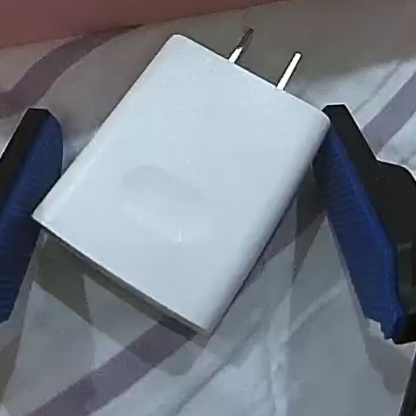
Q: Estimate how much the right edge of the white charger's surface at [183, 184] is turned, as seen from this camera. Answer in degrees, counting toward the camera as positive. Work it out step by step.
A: Normal (right, down, forward): [0.13, -0.17, -0.98]
Result: -5
